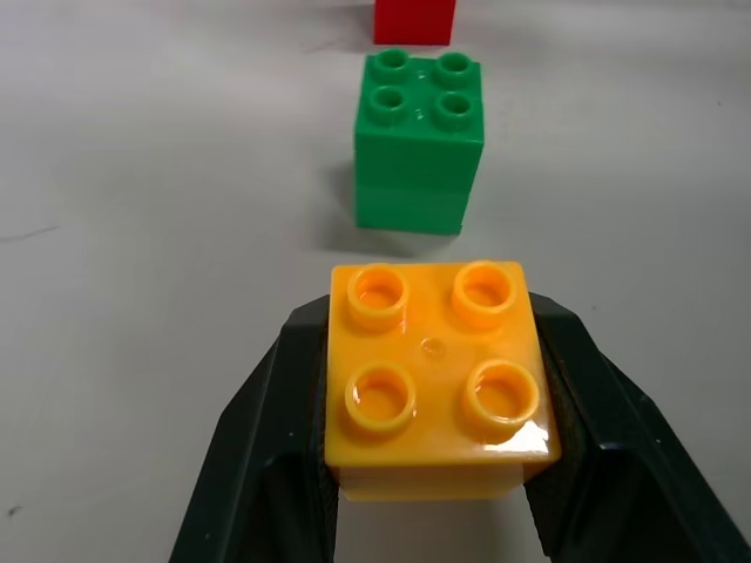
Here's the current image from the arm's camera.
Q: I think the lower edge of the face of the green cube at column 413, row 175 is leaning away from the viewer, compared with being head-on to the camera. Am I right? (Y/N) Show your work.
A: Normal (right, down, forward): x=-0.11, y=0.81, z=-0.58
Result: Y
